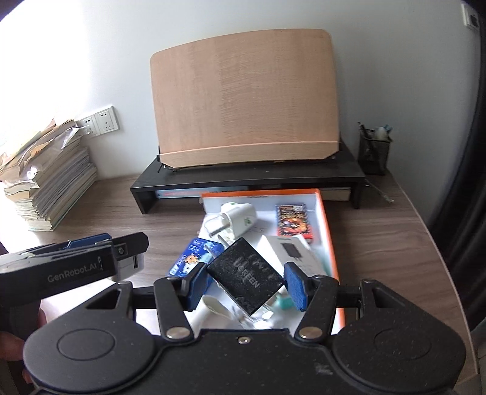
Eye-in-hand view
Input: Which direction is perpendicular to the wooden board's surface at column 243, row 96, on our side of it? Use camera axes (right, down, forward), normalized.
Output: [-0.17, 0.36, -0.92]
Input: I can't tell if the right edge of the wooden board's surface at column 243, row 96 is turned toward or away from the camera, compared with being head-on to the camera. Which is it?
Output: toward
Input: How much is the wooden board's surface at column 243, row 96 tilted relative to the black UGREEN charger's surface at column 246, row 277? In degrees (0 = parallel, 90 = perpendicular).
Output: 45 degrees
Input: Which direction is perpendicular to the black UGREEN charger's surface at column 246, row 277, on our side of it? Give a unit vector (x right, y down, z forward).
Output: [-0.05, -0.40, -0.91]
